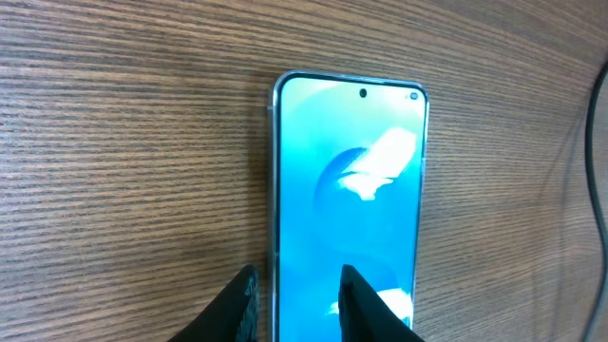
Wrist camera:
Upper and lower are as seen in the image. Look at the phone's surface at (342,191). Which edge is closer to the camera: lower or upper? upper
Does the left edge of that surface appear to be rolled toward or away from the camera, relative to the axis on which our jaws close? toward
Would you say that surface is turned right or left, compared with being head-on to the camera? right
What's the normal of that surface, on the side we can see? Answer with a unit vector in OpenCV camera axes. [0.45, 0.13, -0.88]
